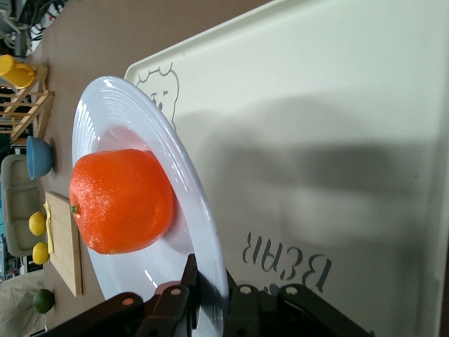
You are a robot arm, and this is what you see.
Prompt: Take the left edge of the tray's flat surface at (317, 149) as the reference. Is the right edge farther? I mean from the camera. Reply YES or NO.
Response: NO

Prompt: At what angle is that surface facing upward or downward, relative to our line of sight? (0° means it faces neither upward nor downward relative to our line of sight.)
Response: 0°.

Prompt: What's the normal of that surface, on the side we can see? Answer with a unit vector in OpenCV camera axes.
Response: x=-0.74, y=0.05, z=-0.67

